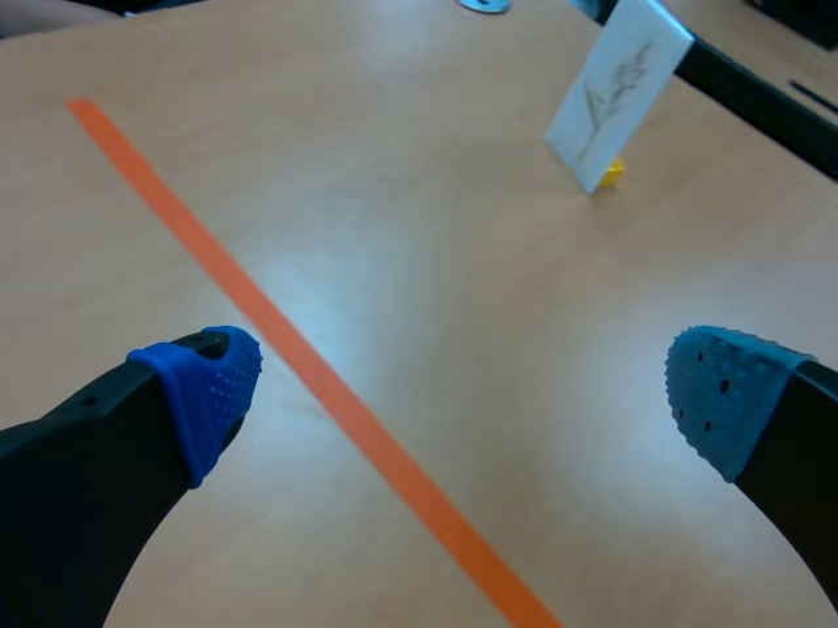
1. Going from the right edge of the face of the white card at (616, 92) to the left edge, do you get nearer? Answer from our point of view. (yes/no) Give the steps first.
Normal (right, down, forward): x=-0.88, y=0.21, z=-0.43
Result: no
